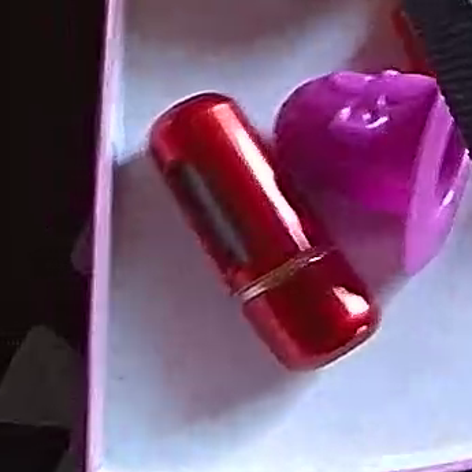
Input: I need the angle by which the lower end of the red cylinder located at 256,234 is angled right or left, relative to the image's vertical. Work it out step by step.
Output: Ends: lower 335,361; upper 178,102
Result: Right by 31 deg
